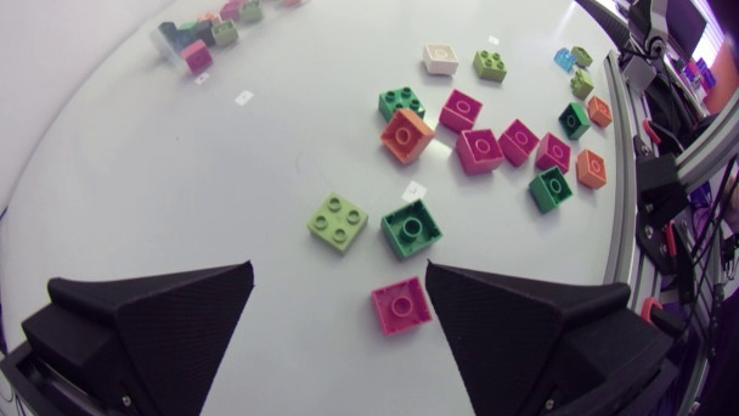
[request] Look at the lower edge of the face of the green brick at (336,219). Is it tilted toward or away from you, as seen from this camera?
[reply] toward me
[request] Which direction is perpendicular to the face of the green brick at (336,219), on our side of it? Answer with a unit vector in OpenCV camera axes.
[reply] x=0.06, y=-0.36, z=-0.93
